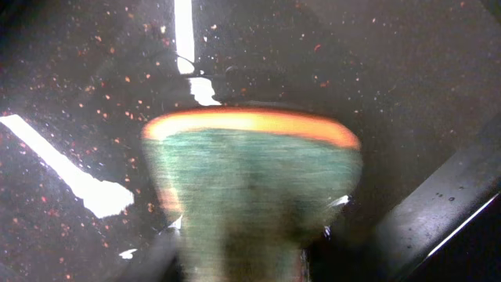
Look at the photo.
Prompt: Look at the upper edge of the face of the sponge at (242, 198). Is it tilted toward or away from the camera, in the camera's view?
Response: Toward.

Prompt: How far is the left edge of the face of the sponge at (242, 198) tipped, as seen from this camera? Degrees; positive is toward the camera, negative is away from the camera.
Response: -2

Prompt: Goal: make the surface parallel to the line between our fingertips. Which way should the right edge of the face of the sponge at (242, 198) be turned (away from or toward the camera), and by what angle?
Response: 0°.

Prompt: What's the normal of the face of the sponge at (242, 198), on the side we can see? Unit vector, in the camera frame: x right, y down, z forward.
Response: [0.00, 0.07, -1.00]

